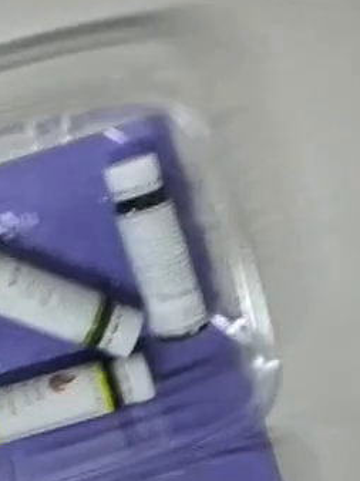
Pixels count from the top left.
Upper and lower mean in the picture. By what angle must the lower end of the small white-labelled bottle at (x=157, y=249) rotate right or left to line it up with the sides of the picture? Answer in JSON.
{"turn": "left", "degrees": 17}
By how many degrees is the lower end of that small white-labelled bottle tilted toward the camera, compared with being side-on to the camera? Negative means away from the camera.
-8
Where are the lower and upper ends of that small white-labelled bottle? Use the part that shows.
(x=184, y=336) and (x=129, y=158)
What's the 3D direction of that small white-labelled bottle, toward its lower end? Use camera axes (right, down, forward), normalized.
[0.29, 0.95, 0.13]
